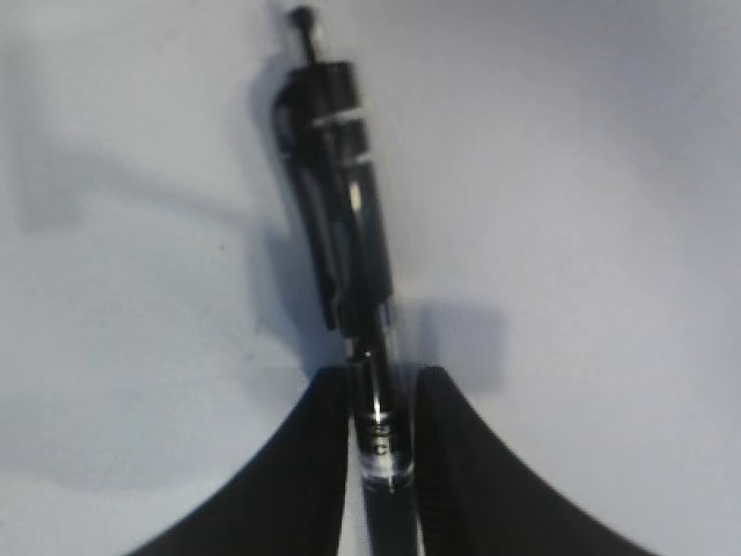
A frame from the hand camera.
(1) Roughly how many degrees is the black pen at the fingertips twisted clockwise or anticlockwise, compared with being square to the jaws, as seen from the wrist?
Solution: 11 degrees anticlockwise
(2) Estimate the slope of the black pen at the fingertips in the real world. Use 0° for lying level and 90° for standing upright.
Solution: 6 degrees
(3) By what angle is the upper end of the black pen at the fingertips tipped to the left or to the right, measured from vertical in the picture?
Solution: 11 degrees to the left
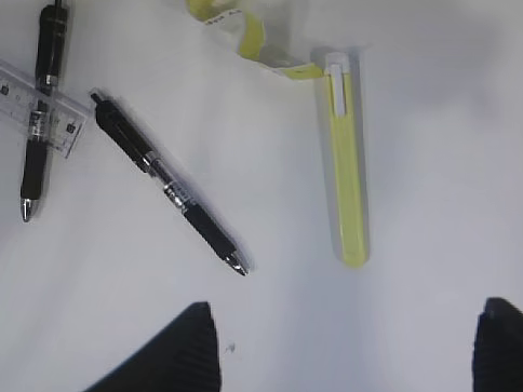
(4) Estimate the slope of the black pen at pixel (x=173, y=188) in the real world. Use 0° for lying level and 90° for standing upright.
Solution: 0 degrees
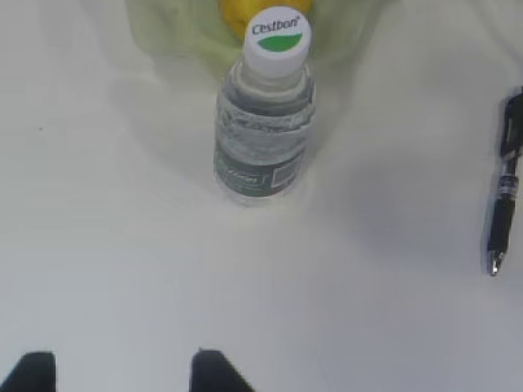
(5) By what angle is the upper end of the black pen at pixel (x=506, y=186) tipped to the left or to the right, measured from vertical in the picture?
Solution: 7 degrees to the right
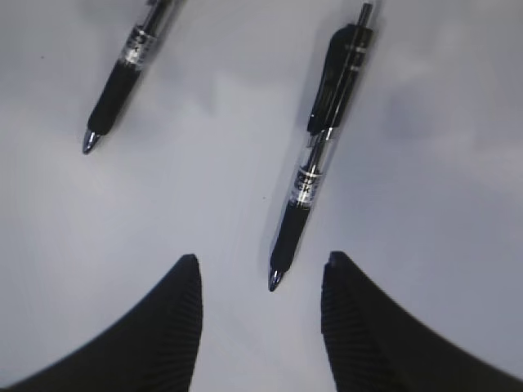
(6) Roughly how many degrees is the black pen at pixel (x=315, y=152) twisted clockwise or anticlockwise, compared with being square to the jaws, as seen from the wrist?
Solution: 13 degrees clockwise
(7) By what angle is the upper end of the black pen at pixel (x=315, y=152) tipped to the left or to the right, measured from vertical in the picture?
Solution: 17 degrees to the right
